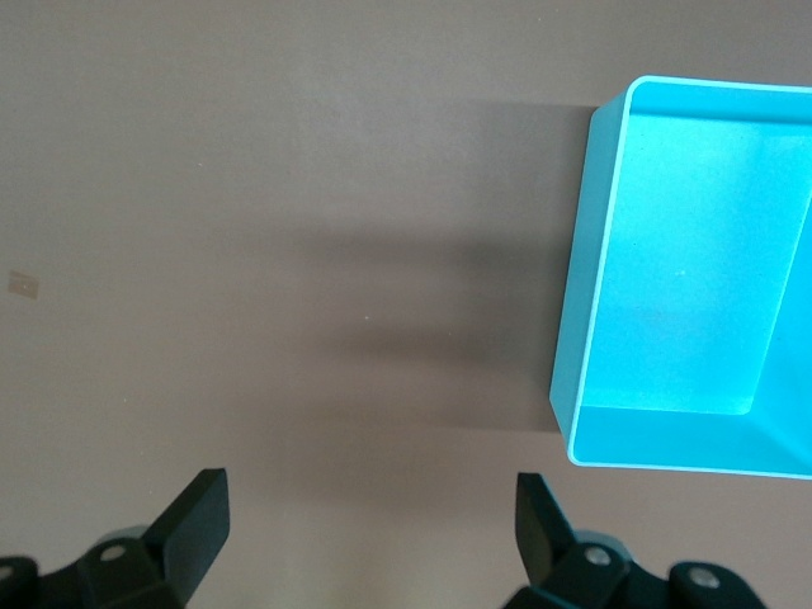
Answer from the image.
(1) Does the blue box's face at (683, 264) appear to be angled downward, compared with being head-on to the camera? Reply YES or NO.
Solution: YES
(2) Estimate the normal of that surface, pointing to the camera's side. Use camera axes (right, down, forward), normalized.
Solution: [-0.02, 0.25, -0.97]
